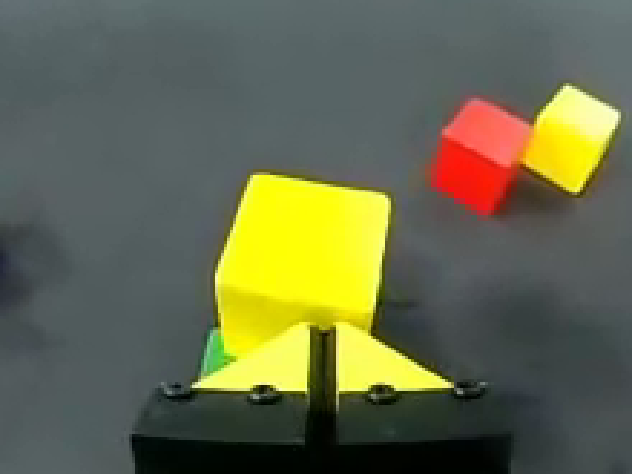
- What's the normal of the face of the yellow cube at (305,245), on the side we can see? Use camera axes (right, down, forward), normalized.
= (0.02, -0.56, -0.83)
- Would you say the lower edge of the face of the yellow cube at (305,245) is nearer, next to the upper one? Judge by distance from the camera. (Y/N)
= Y
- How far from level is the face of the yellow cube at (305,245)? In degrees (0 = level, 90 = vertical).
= 4°.
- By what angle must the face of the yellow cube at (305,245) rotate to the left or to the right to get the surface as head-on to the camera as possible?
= 0°.
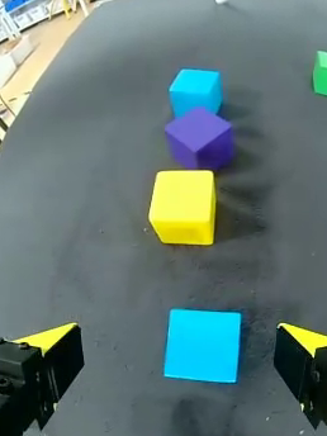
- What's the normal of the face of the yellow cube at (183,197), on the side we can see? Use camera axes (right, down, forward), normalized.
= (-0.22, -0.44, -0.87)
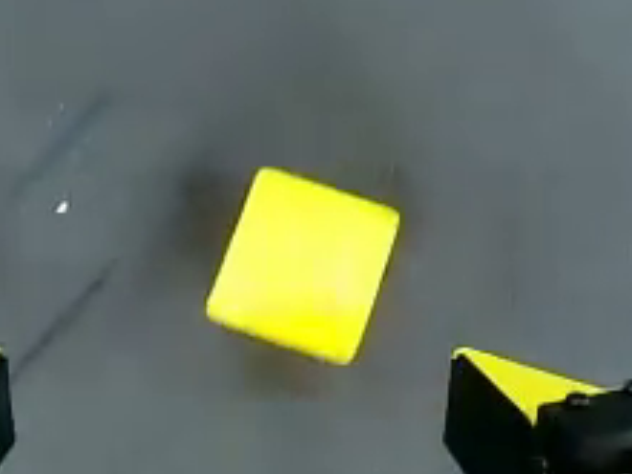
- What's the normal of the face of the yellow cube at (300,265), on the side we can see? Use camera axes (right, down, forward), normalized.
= (0.06, -0.13, -0.99)
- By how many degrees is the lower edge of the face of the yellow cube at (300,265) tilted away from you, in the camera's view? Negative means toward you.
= -5
